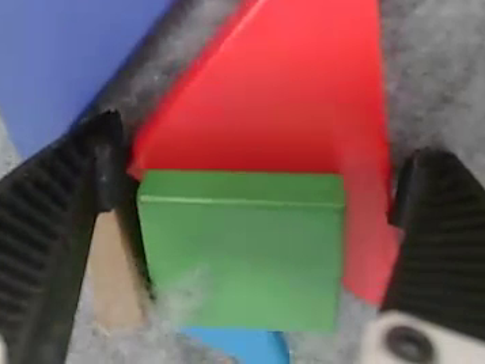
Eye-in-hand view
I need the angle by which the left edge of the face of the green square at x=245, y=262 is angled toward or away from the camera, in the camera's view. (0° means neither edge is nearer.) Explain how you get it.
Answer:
Normal (right, down, forward): [-0.07, 0.70, -0.71]
Result: away by 7 degrees
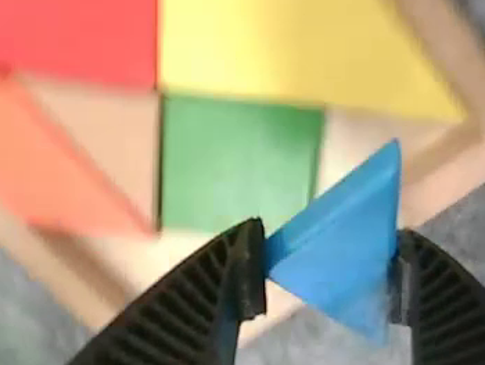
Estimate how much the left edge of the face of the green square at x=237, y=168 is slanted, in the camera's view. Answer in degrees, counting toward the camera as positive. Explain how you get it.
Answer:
Normal (right, down, forward): [-0.23, 0.47, -0.85]
Result: -15
